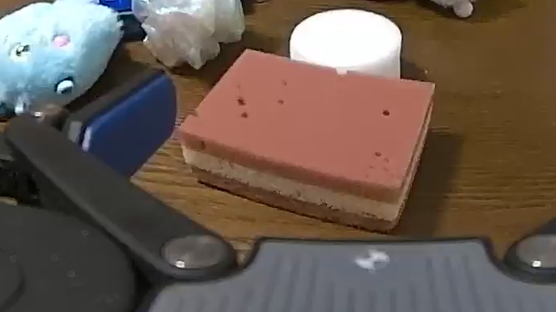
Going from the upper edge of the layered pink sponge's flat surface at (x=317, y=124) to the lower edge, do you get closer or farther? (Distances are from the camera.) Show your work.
Normal (right, down, forward): [-0.07, -0.70, -0.71]
Result: closer
